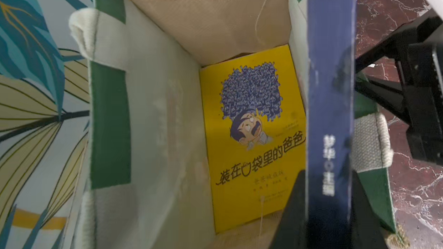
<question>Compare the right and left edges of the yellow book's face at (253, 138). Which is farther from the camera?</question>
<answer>Left</answer>
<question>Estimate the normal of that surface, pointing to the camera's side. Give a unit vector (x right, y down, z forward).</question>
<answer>(-0.33, -0.10, -0.94)</answer>
